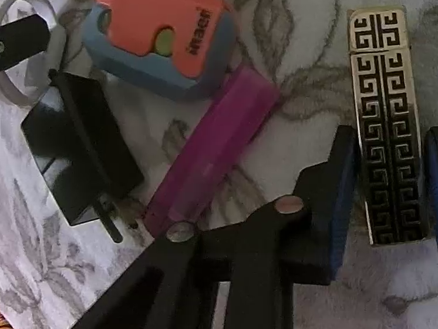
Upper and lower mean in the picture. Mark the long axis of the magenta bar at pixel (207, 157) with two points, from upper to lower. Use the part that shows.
(265, 77) and (153, 237)
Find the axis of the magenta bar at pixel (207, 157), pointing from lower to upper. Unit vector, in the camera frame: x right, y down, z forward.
(0.57, -0.77, -0.29)
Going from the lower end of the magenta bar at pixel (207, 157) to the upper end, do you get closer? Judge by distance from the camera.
Yes
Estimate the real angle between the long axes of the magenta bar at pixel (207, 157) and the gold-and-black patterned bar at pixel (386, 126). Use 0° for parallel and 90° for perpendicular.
41 degrees
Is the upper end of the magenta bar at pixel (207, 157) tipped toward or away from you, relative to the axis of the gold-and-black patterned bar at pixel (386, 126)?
Toward
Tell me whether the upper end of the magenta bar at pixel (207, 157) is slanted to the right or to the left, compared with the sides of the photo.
Right
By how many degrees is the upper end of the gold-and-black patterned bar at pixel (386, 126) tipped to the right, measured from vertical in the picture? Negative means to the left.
-5
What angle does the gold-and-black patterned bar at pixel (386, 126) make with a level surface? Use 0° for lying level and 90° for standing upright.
1 degree
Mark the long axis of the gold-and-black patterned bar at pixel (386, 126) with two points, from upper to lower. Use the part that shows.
(375, 6) and (398, 244)
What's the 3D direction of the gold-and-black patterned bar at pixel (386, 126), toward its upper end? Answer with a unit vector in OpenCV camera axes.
(-0.05, -1.00, -0.05)
